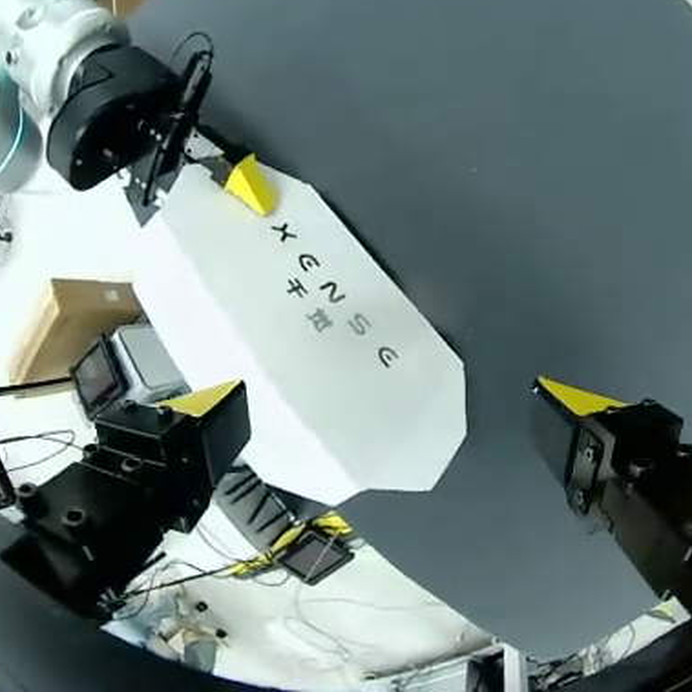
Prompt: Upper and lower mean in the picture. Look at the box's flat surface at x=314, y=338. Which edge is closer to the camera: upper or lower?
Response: lower

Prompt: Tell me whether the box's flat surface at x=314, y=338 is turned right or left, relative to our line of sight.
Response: right

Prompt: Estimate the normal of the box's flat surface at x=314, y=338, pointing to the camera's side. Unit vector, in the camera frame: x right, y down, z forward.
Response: [0.54, -0.47, -0.70]

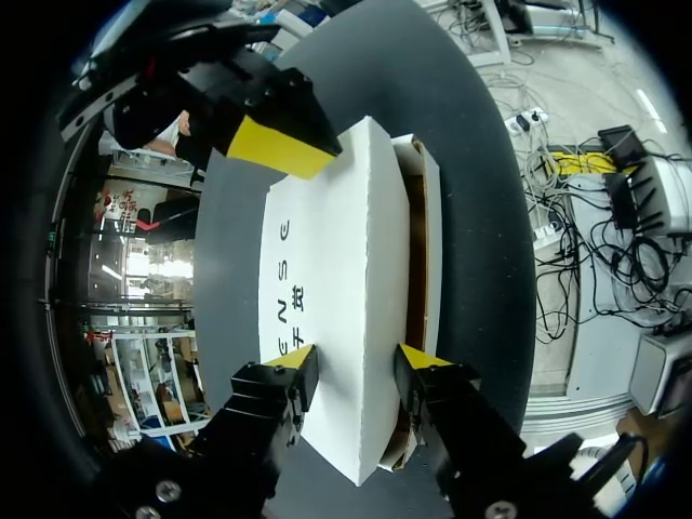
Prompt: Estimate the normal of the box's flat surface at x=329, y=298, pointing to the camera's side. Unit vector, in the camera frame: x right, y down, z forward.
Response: [-0.74, -0.07, -0.67]

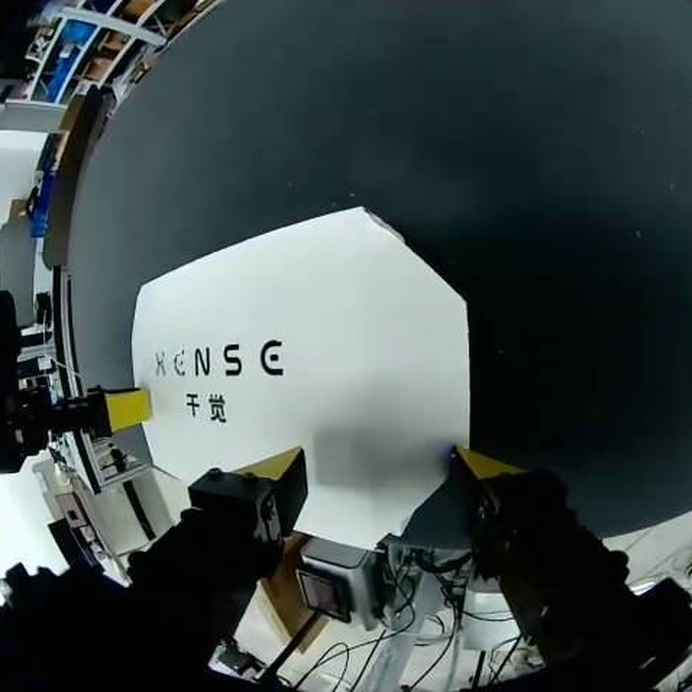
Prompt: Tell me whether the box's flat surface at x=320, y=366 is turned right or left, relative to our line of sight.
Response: left

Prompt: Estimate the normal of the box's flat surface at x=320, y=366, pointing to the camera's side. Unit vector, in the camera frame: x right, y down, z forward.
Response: [-0.43, 0.03, -0.90]

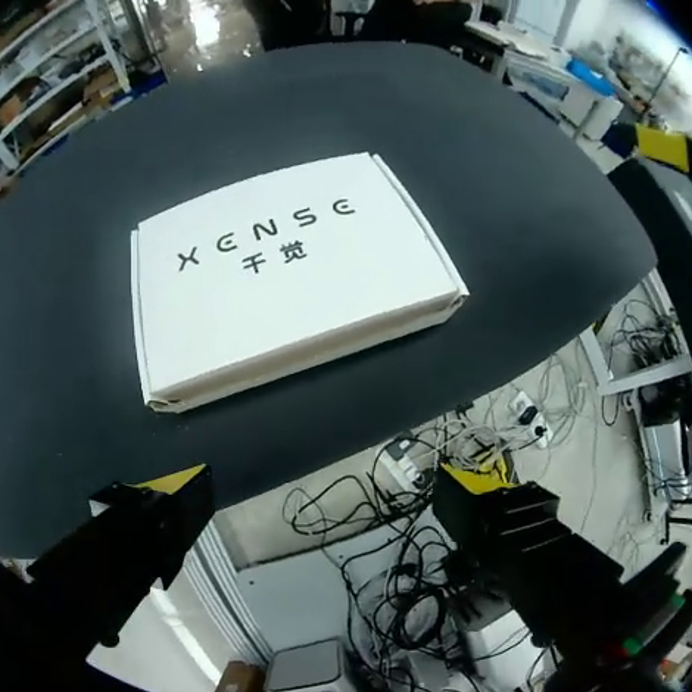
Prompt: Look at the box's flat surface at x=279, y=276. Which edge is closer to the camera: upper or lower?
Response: lower

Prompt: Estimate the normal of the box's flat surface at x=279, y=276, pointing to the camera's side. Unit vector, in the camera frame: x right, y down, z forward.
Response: [0.08, -0.32, -0.95]

